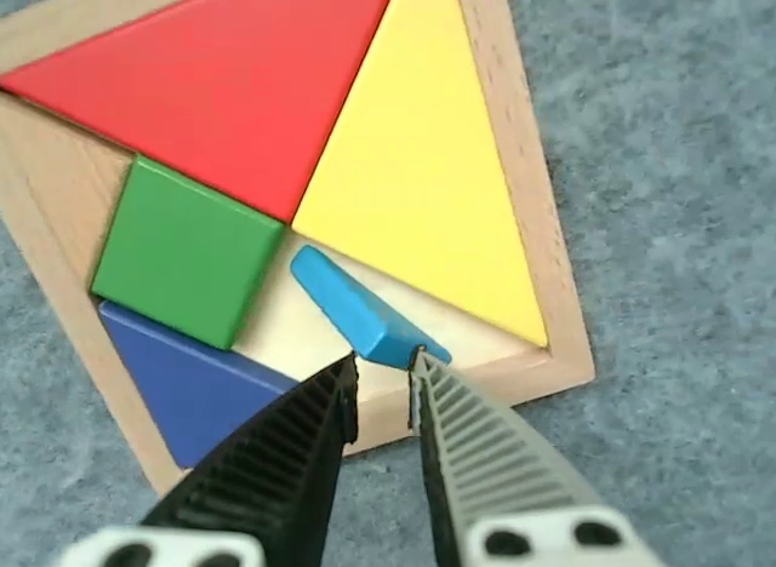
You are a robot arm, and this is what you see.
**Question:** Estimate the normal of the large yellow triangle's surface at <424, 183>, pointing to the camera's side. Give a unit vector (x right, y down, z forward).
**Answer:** x=-0.01, y=0.29, z=-0.96

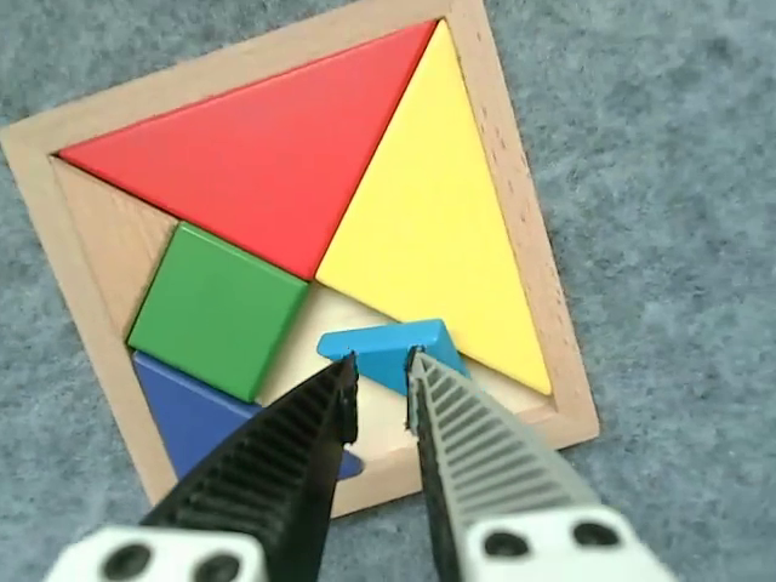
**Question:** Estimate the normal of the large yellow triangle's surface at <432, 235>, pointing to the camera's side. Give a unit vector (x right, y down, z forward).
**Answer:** x=-0.01, y=0.14, z=-0.99

